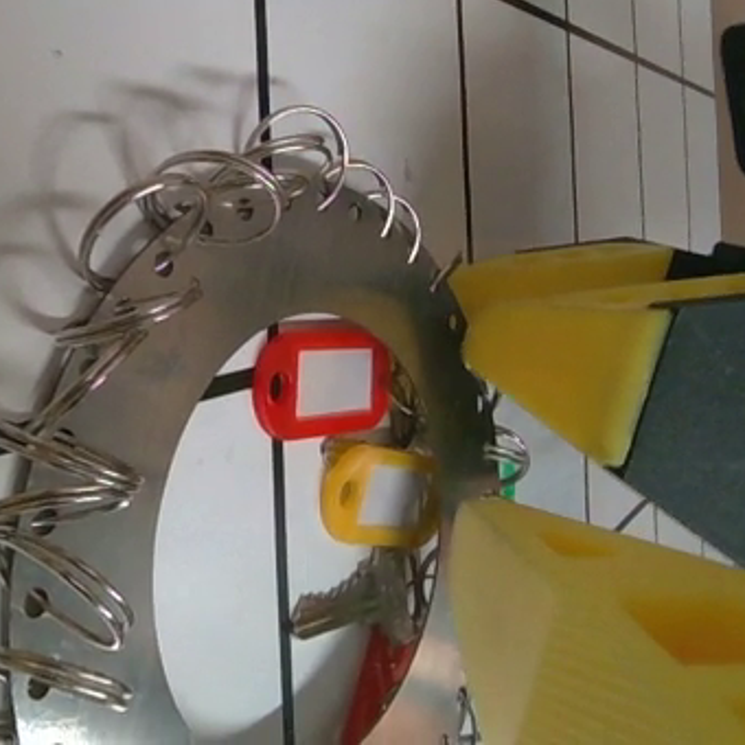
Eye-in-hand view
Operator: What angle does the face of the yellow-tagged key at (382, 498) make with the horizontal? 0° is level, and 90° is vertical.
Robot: 16 deg
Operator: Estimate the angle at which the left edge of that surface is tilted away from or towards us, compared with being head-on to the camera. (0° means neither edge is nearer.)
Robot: 50 deg towards
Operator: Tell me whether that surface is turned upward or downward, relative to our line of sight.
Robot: down
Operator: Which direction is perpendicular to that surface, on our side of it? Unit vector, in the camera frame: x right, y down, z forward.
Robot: (0.73, 0.21, -0.65)
